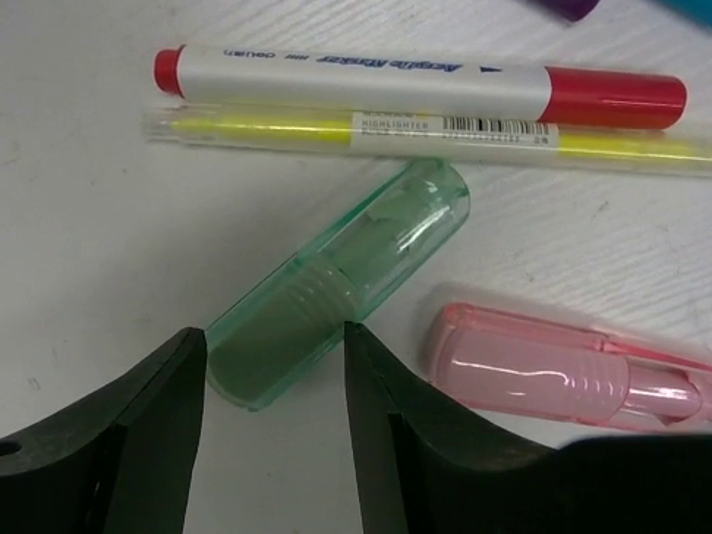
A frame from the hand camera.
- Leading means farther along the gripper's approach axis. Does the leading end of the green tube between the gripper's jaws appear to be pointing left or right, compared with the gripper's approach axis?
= Right.
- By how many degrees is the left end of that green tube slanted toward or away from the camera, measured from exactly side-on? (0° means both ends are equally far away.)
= 7 deg away.
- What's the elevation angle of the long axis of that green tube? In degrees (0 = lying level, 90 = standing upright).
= 7 deg.
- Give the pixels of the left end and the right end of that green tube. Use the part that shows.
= (215, 389) and (458, 174)
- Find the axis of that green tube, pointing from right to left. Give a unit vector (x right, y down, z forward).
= (-0.75, 0.66, 0.07)
